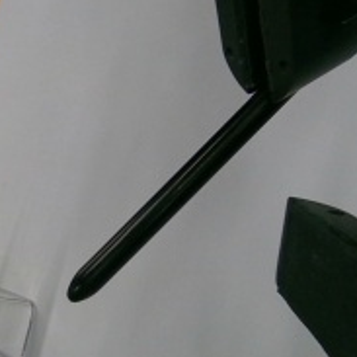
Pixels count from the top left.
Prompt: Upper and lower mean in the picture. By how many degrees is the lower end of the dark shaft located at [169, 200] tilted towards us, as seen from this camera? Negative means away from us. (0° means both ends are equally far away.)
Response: 6

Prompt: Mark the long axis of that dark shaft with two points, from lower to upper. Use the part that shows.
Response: [70, 298] and [276, 92]

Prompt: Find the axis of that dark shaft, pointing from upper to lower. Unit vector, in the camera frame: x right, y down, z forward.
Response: x=-0.69, y=0.71, z=-0.15

